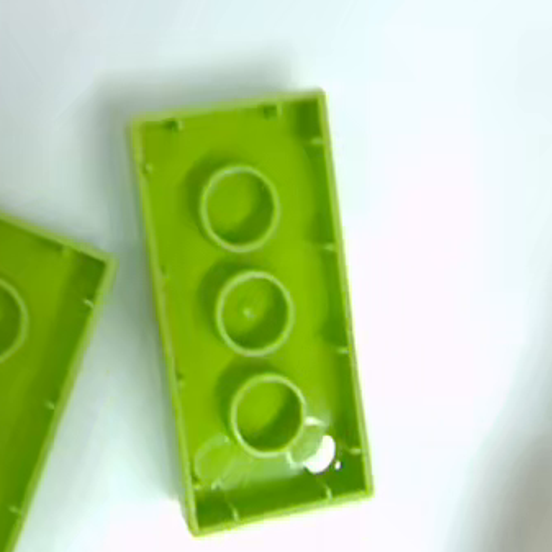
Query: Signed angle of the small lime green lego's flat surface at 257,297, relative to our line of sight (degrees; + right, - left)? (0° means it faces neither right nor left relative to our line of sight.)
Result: 8
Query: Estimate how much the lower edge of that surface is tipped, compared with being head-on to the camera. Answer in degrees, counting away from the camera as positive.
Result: 6
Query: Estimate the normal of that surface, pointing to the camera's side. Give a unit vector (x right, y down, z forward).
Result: (0.16, 0.08, -0.98)
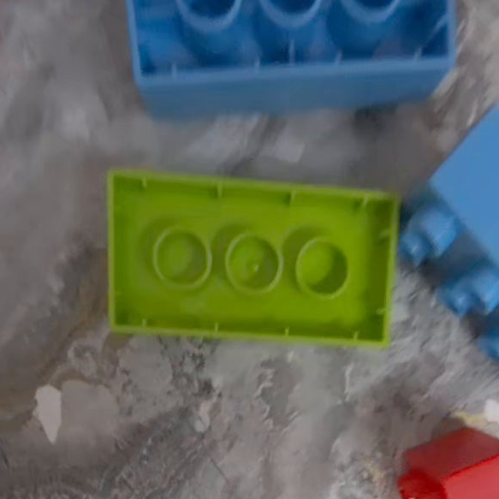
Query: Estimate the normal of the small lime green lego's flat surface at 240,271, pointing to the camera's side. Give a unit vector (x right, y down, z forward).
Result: (0.06, -0.13, -0.99)
